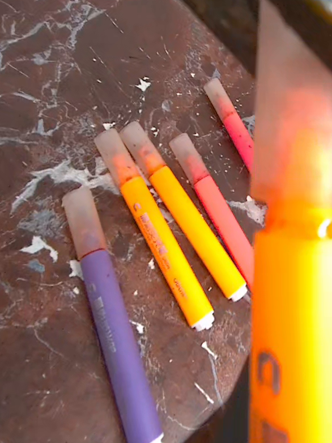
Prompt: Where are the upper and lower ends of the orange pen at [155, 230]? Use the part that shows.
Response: [102, 132] and [208, 329]

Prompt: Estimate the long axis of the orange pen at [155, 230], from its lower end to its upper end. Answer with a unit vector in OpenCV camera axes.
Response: [-0.49, -0.85, 0.17]

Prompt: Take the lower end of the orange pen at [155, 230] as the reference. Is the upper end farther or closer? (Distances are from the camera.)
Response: Farther.

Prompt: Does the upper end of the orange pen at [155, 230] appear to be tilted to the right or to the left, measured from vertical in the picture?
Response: Left.

